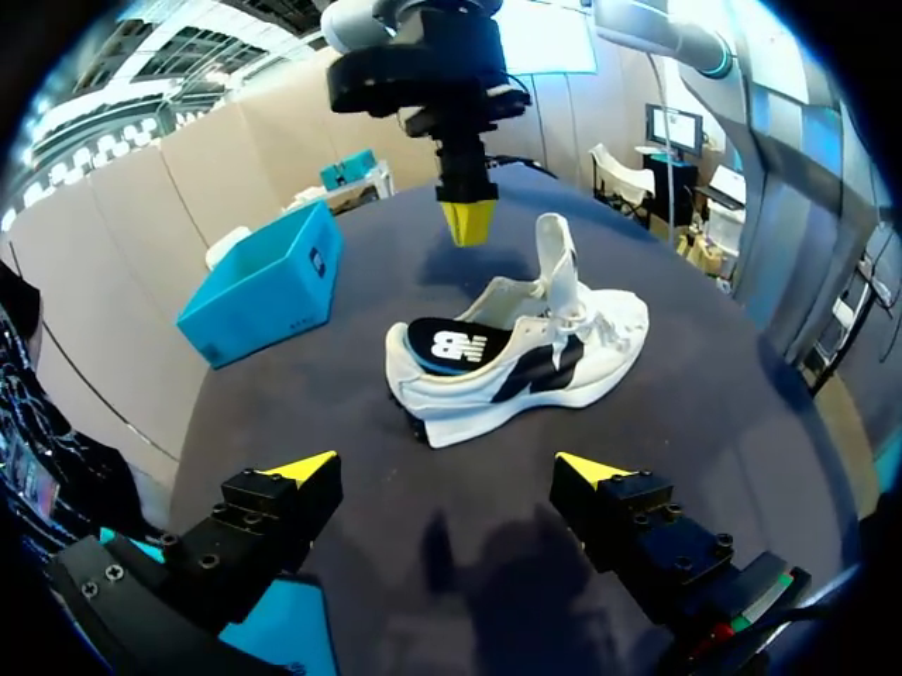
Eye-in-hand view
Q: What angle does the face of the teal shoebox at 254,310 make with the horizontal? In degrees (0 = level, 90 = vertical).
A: 89 deg
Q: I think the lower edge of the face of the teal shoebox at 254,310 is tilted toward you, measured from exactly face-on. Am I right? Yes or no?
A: no
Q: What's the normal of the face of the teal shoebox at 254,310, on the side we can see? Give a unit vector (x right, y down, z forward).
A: (0.24, 0.67, -0.71)
